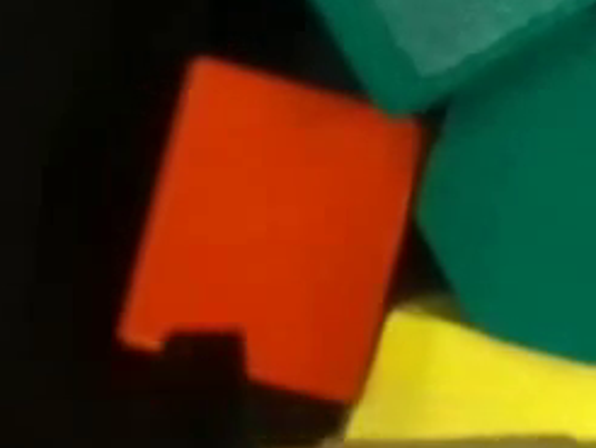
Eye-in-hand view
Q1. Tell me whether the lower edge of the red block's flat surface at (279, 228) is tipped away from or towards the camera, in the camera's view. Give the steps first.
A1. Normal (right, down, forward): [0.06, 0.14, -0.99]
Result: away from the camera

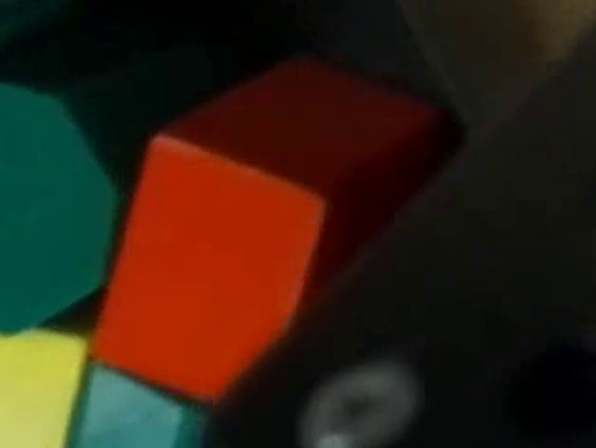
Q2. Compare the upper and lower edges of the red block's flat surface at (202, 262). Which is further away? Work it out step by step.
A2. Normal (right, down, forward): [-0.48, 0.37, -0.79]
Result: the lower edge

